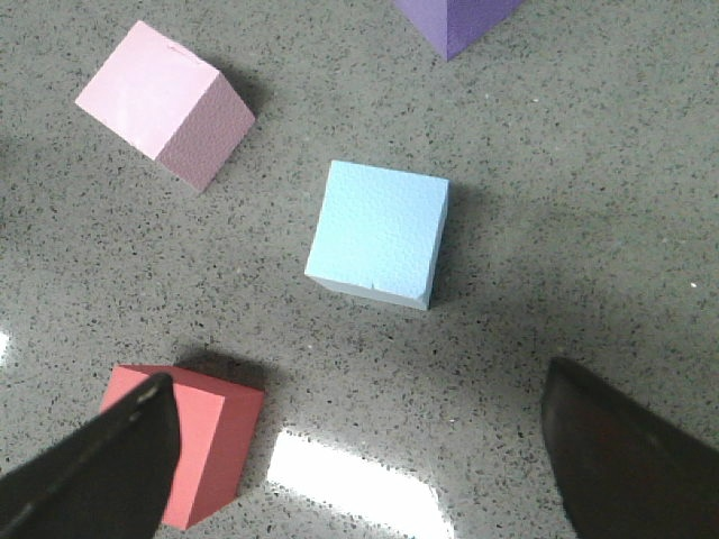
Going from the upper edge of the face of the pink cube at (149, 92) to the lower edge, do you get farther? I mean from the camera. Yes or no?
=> no
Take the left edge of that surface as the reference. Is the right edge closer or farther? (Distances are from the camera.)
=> closer
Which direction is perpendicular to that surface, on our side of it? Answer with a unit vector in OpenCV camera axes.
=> (-0.14, -0.17, -0.98)
